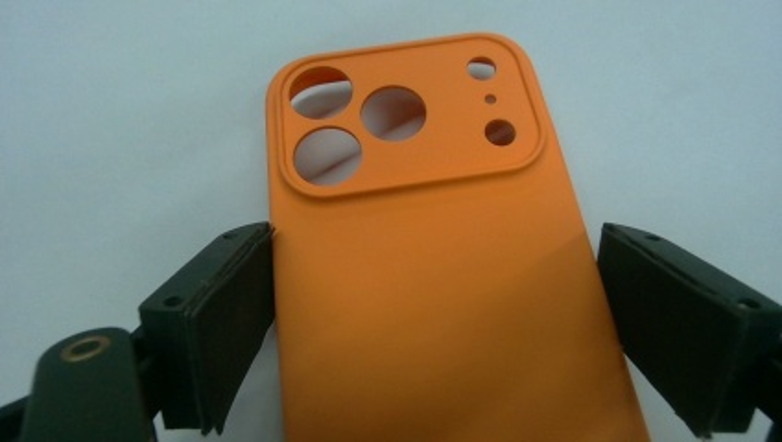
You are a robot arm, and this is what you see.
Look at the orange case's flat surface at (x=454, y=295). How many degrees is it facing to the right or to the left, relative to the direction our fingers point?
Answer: to the left by 3 degrees
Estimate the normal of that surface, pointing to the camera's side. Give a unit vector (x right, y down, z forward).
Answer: x=-0.05, y=-0.12, z=-0.99
